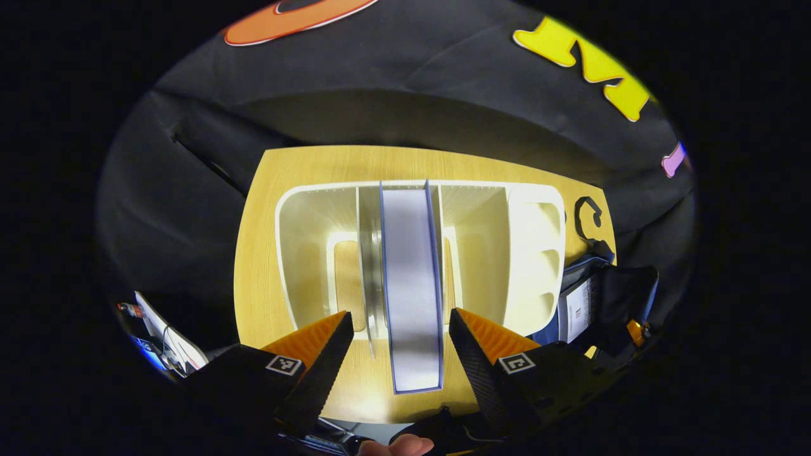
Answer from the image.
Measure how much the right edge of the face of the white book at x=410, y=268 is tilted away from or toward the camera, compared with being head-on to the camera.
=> 5 degrees away from the camera
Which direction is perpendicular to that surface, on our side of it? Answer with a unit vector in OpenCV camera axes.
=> (0.06, -0.24, -0.97)
